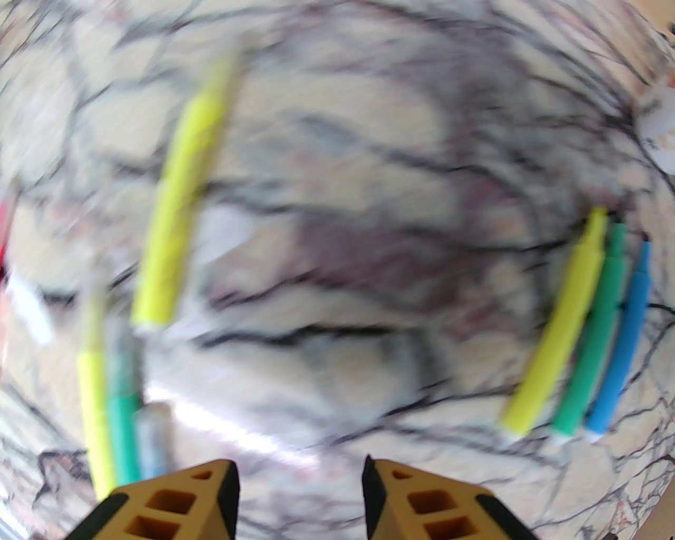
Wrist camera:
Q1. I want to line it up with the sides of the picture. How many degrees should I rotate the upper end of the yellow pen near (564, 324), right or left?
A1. Turn it left by 23 degrees.

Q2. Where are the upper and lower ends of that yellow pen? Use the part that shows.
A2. (601, 207) and (506, 435)

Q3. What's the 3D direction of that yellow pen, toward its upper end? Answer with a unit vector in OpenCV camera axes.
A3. [0.44, -0.90, -0.02]

